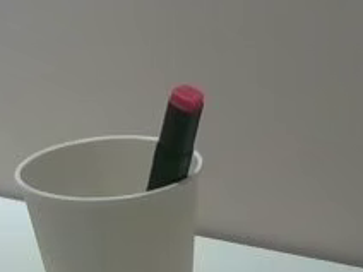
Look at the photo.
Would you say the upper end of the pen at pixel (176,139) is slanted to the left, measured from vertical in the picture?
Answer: nope
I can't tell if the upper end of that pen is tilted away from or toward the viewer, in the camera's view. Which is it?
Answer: toward
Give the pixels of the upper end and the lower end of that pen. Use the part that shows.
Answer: (191,86) and (162,192)
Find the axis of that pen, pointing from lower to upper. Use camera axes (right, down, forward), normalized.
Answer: [0.23, -0.82, -0.52]
